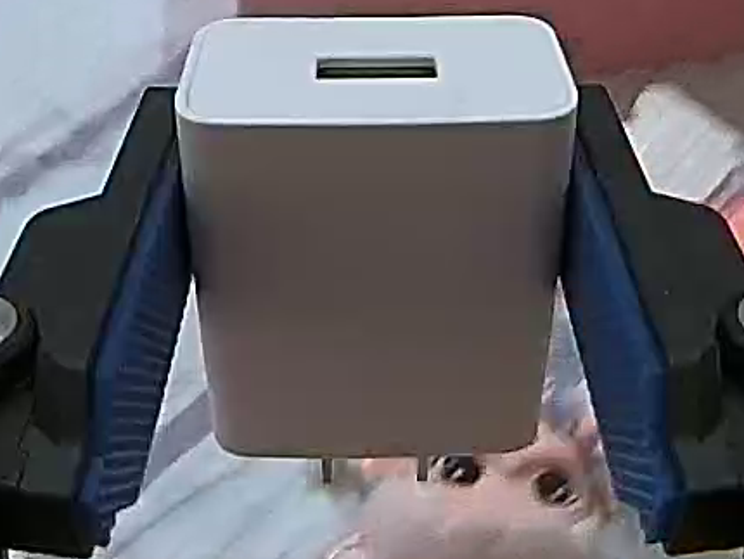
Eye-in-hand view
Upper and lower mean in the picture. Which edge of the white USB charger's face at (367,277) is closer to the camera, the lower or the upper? Upper
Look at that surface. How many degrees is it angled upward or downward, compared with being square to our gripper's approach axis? Up by 8°
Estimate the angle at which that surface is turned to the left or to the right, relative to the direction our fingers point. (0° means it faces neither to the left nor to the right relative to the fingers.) 0°
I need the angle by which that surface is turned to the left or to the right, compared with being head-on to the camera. Right by 1°
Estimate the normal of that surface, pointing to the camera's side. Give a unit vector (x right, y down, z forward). (0.02, 0.51, -0.86)
